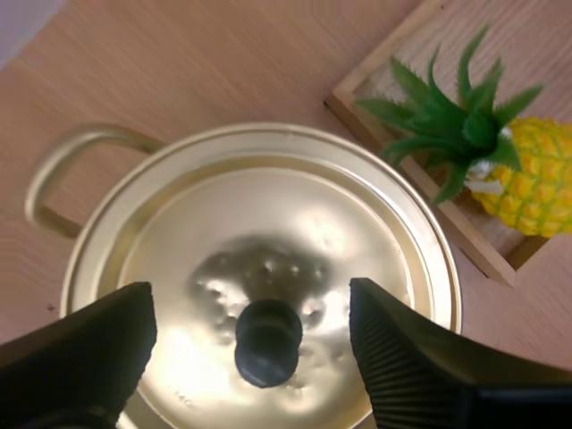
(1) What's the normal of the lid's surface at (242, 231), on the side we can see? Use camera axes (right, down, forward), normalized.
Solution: x=0.04, y=0.08, z=-1.00
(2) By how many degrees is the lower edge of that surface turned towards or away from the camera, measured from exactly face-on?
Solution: 8° away from the camera
